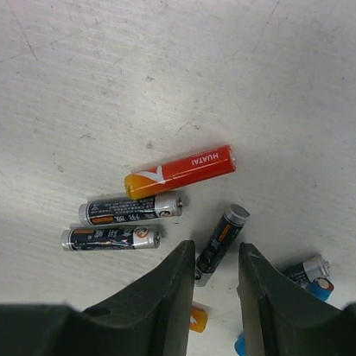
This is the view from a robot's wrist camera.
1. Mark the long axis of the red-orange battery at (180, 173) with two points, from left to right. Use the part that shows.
(125, 189) and (233, 157)
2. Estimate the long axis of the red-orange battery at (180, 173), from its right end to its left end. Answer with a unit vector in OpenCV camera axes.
x=-0.91, y=0.27, z=0.30
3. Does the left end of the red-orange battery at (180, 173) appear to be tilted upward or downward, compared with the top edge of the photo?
Down.
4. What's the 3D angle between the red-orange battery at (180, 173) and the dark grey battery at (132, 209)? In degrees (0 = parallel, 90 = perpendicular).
9°.
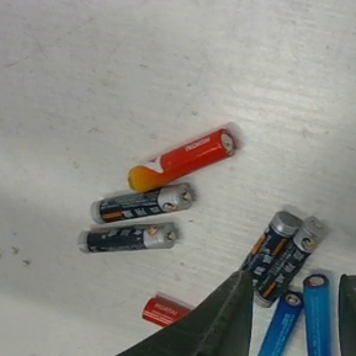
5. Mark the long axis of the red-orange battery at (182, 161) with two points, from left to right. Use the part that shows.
(129, 185) and (234, 138)
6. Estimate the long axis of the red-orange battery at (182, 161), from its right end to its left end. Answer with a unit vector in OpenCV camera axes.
x=-0.76, y=0.34, z=0.56
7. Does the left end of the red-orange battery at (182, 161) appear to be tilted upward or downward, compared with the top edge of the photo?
Down.
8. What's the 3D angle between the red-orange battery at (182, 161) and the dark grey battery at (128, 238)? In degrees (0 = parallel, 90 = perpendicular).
13°.
